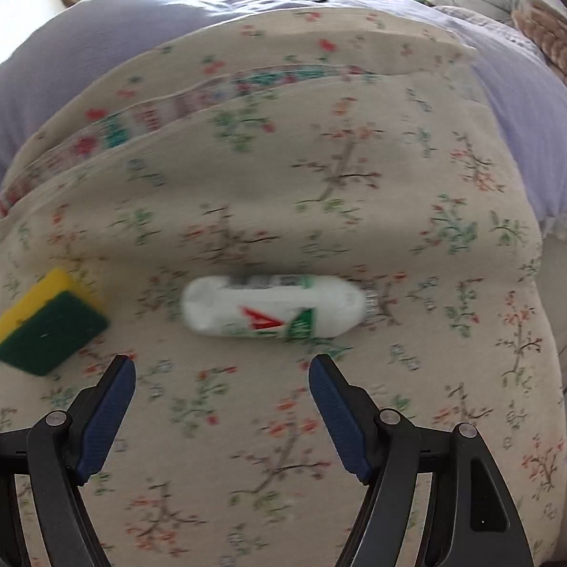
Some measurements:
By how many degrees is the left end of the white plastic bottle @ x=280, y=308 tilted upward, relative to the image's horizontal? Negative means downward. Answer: 2
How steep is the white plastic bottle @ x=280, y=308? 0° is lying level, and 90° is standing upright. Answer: 1°.
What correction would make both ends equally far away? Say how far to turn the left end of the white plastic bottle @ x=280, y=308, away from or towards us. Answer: Turn it 2° towards us.
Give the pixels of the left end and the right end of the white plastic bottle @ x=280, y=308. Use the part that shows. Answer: x=181, y=304 and x=378, y=310
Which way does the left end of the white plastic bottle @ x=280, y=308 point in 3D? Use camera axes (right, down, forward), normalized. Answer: [-1.00, -0.02, 0.03]
